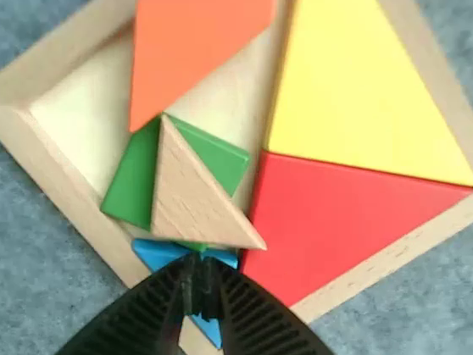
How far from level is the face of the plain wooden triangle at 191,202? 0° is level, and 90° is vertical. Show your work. Normal (right, down, forward): (0.06, 0.22, -0.97)
Up: (0.06, 0.23, -0.97)
Result: 0°
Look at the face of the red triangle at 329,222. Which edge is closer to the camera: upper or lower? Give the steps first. Normal (right, down, forward): (0.08, 0.22, -0.97)
Result: upper
